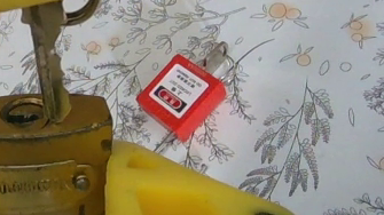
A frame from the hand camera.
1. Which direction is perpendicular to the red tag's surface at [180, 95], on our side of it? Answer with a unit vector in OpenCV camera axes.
[-0.17, -0.37, -0.91]
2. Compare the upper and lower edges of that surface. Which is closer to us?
lower
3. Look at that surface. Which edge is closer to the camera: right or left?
right
